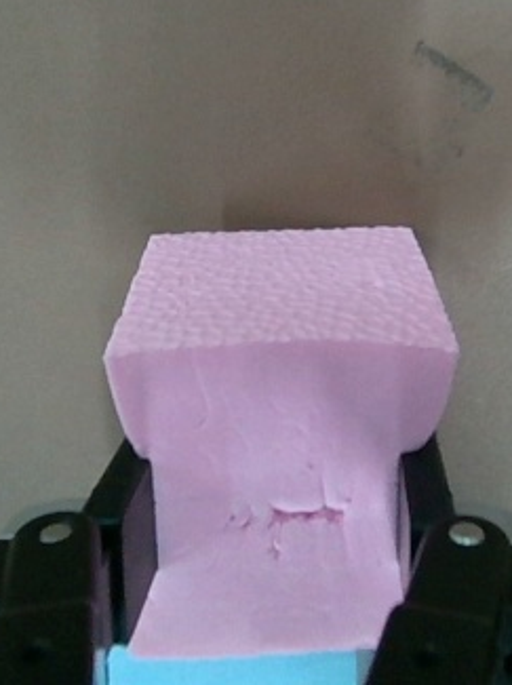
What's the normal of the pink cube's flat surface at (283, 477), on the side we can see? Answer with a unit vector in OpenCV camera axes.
[-0.05, 0.39, -0.92]
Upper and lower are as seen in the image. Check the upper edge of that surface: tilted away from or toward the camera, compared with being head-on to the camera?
Toward the camera
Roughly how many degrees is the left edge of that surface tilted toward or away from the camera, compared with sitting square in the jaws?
2° toward the camera
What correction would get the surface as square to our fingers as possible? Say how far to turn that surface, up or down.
Turn it 8° up
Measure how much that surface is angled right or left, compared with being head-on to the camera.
1° left
